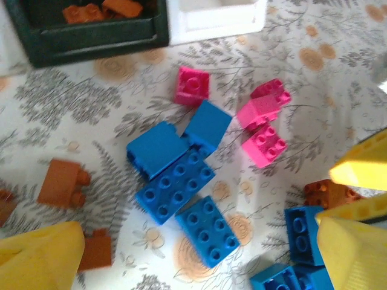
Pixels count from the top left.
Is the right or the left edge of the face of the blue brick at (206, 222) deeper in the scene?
Right
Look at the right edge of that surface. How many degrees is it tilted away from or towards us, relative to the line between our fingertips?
17° away
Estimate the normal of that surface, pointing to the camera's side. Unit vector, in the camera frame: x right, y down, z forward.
x=0.27, y=-0.33, z=-0.90
